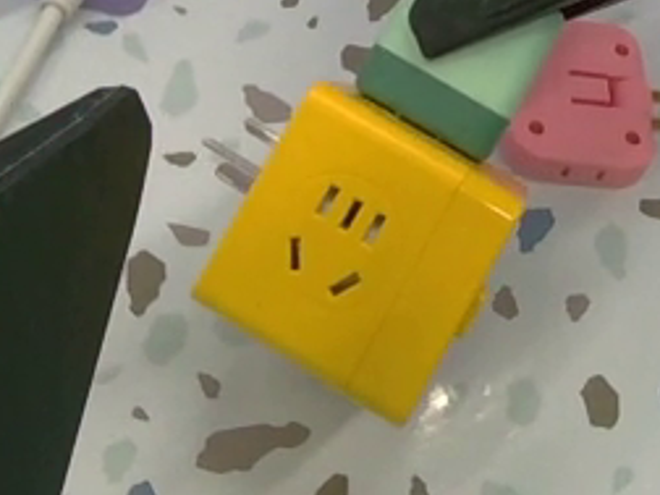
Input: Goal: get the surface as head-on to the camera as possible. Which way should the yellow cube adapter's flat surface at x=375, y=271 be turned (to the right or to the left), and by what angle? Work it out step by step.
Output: Normal (right, down, forward): [-0.21, 0.07, -0.98]
Result: Turn it to the right by 10°
